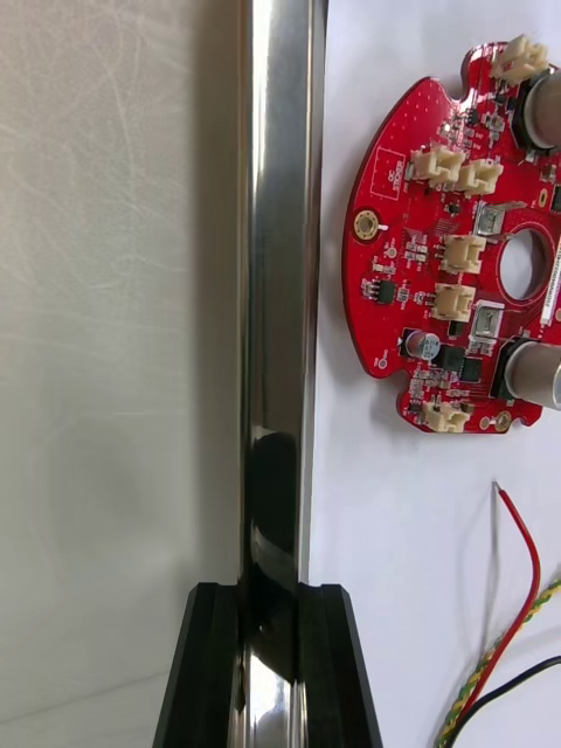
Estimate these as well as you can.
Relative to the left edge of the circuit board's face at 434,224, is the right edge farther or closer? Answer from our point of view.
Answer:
Farther.
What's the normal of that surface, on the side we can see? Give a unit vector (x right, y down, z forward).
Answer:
x=0.32, y=0.20, z=-0.93
